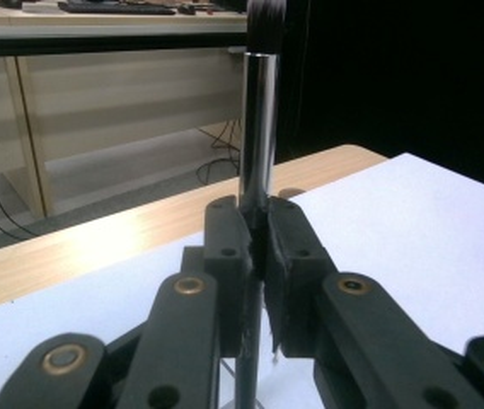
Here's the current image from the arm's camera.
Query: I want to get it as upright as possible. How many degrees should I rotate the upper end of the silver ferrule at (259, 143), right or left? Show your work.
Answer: Ends: upper (264, 53); lower (254, 227)
Axis, lower to upper (right, down, forward): (0.04, -0.93, -0.36)
Up: (0.15, -0.82, -0.55)
Result: Turn it 7 degrees right
